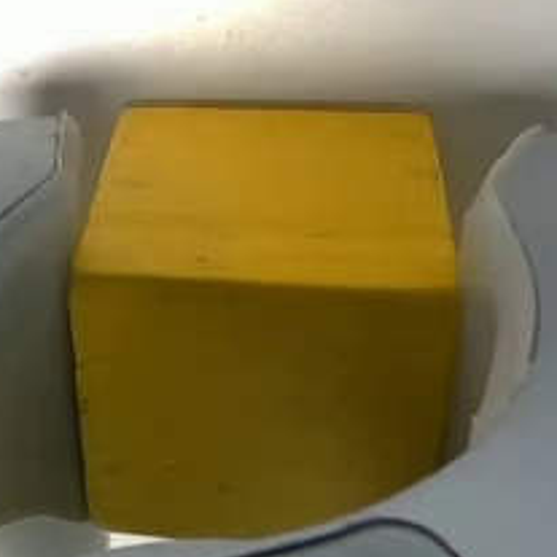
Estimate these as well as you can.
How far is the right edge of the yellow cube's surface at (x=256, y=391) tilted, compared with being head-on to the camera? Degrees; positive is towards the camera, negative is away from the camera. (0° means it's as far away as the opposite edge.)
1
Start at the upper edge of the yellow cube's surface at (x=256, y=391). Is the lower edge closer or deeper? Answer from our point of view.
deeper
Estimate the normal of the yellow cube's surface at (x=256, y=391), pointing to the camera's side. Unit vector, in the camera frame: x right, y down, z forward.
(0.00, 0.53, -0.85)
